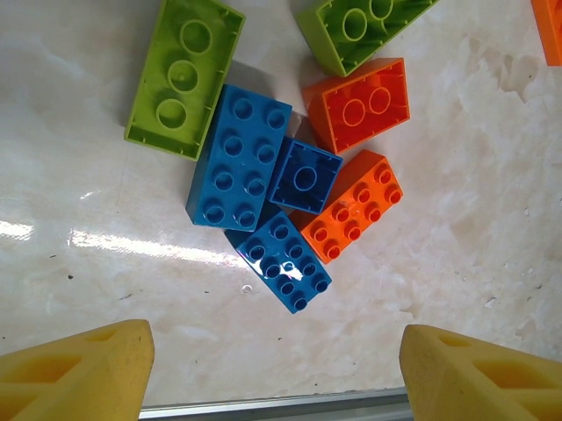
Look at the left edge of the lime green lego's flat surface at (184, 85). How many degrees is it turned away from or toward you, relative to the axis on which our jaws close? 24 deg toward me
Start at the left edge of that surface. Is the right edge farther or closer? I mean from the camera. Farther
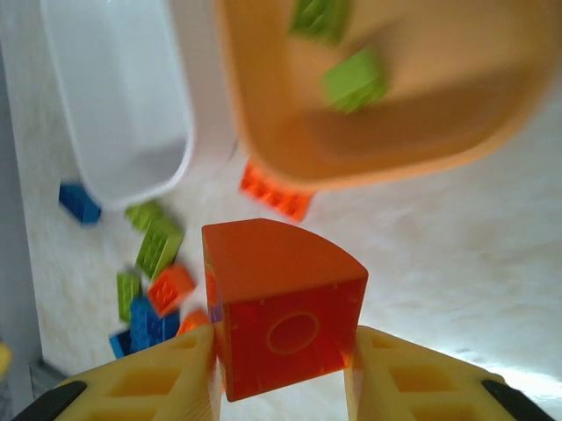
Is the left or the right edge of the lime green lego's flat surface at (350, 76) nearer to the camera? The right edge
